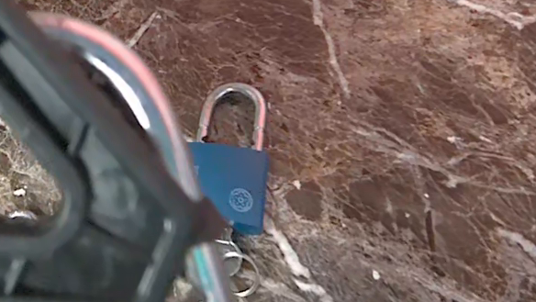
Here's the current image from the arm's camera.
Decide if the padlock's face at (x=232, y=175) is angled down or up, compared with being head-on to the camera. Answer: up
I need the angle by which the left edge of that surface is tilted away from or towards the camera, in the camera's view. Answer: towards by 5 degrees
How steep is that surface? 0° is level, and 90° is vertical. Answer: 3 degrees
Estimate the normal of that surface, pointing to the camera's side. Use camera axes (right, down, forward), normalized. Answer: [0.12, -0.45, -0.88]
